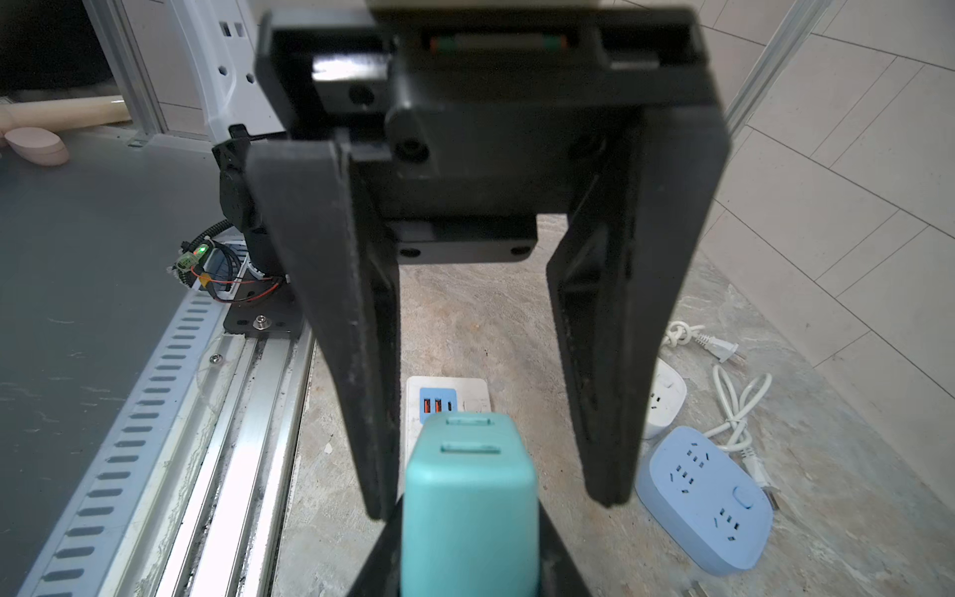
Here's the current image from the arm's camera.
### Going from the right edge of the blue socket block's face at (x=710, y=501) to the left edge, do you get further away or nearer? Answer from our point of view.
Nearer.

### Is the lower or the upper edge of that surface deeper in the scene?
The upper edge.

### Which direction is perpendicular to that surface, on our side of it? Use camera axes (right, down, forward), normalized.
x=0.23, y=-0.72, z=-0.65

